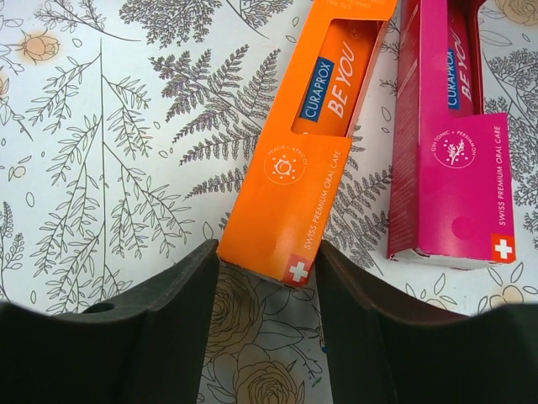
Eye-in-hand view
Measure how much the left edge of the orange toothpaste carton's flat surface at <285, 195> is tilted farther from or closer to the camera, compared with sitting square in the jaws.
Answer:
farther by 9°
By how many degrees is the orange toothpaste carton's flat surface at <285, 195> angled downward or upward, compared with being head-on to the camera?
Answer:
up by 18°
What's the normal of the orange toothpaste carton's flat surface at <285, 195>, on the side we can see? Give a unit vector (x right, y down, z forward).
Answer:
(-0.17, -0.28, -0.94)
